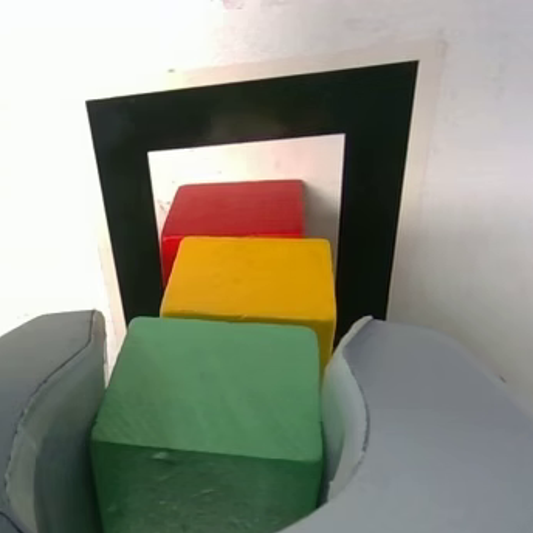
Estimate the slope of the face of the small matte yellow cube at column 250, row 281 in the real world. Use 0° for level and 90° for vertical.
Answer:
87 degrees
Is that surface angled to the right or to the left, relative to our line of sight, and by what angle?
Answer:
right by 3 degrees
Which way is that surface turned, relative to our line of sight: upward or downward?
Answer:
up
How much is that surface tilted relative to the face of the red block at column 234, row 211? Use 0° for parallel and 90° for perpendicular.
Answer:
3 degrees
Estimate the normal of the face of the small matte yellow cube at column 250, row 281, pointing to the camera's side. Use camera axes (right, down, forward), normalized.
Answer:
(0.04, -0.85, -0.53)
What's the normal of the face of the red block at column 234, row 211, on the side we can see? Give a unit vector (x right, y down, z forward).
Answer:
(0.00, -0.87, -0.49)
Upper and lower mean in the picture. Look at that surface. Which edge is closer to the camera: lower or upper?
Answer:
lower
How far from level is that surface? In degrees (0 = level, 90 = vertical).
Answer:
90 degrees
